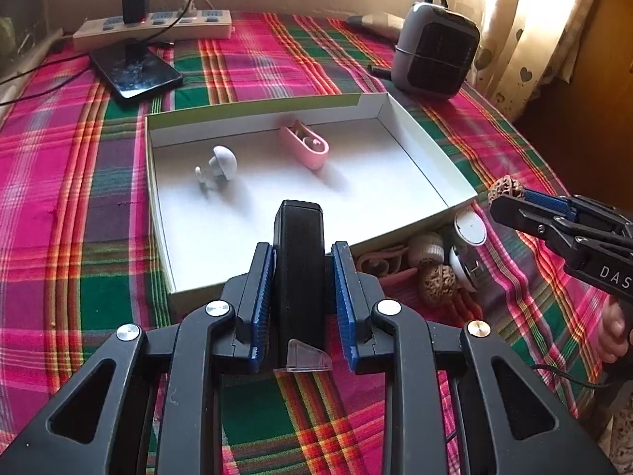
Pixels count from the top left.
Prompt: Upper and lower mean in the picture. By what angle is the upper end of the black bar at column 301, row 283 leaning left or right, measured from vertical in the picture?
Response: 0 degrees.

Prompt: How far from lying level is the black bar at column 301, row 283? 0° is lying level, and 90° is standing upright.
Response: 9 degrees.

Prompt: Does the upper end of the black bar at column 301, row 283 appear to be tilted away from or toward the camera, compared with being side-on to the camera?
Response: Away.

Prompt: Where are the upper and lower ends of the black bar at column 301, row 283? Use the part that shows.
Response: column 300, row 199 and column 302, row 366

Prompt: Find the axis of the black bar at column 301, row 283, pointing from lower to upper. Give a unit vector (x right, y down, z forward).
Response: x=-0.03, y=-0.93, z=0.36

